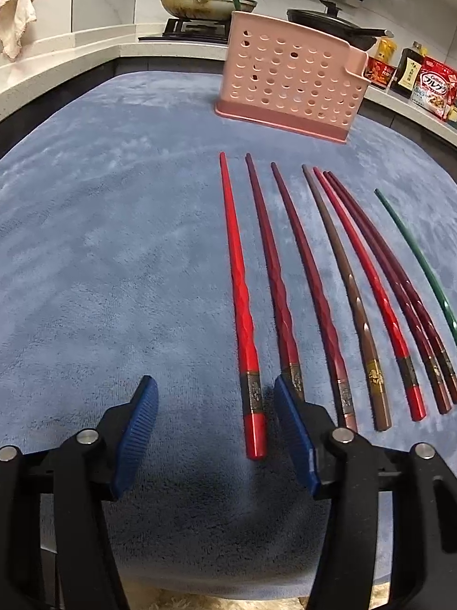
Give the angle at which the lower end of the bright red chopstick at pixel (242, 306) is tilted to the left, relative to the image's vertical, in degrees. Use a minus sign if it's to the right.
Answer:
-7
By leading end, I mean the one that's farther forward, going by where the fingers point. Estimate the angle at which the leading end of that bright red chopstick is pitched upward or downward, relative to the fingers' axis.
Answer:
upward by 42 deg
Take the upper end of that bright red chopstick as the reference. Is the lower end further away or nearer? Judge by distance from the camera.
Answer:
nearer
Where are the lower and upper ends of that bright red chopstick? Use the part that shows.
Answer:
(257, 460) and (221, 152)
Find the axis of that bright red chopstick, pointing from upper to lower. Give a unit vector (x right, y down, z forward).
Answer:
(0.07, 0.84, -0.53)
